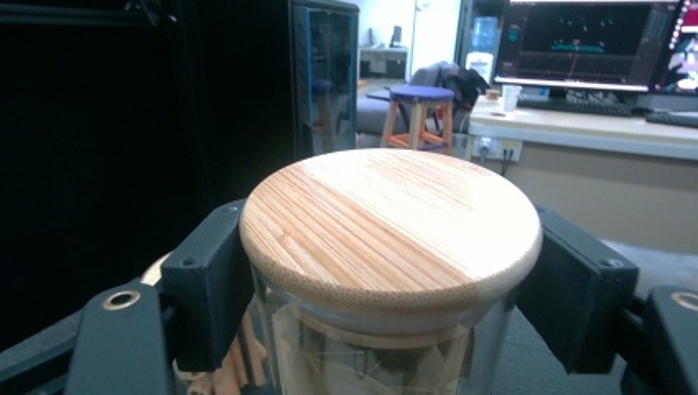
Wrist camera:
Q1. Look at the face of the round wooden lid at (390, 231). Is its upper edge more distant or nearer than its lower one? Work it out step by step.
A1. Normal (right, down, forward): x=-0.01, y=-0.87, z=-0.49
Result: More distant

